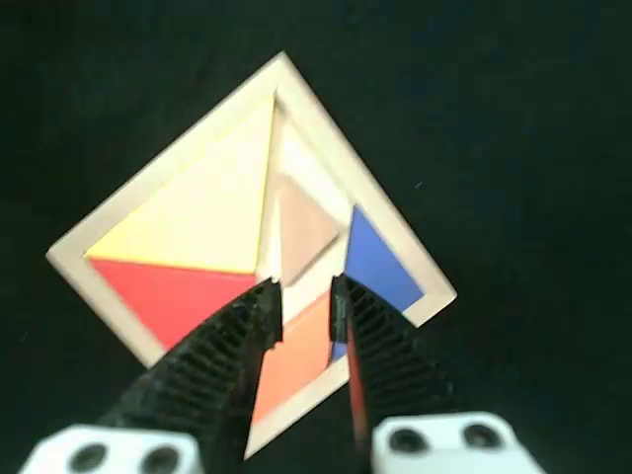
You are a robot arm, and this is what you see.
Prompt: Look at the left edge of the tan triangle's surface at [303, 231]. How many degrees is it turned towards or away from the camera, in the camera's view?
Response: 4° towards the camera

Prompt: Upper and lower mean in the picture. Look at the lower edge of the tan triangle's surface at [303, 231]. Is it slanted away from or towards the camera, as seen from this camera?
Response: away from the camera

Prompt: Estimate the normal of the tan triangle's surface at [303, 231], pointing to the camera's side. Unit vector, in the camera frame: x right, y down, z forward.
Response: (0.09, 0.19, -0.98)

